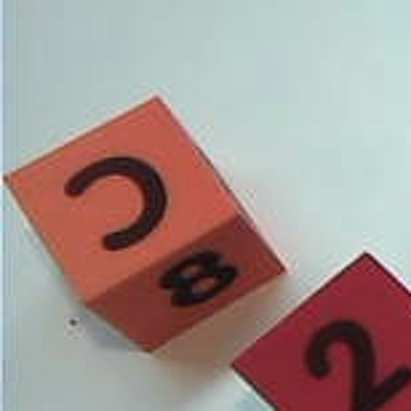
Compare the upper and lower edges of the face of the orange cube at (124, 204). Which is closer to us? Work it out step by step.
Normal (right, down, forward): [-0.30, -0.39, -0.87]
Result: lower
